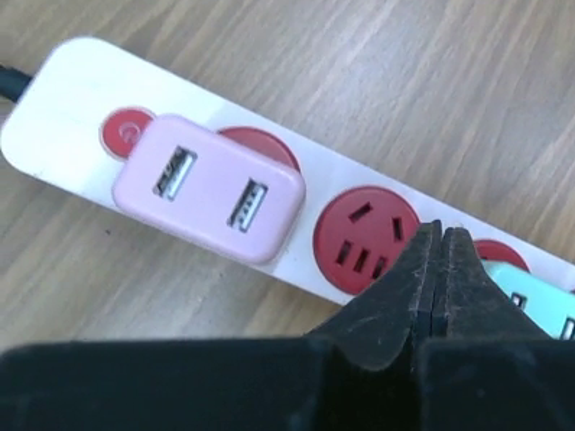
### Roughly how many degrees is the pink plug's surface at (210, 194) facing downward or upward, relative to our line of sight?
6 degrees upward.

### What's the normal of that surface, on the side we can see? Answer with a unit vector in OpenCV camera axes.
[0.01, -0.08, -1.00]

